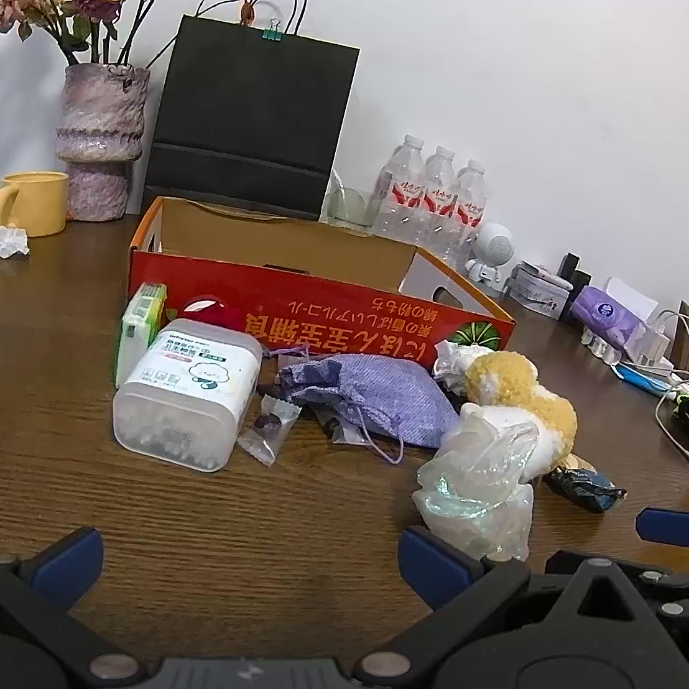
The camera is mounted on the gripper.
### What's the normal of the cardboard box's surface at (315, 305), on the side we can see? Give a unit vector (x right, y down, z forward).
[0.25, 0.50, -0.83]

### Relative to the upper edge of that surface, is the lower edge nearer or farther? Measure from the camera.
Farther

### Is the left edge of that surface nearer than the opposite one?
Yes

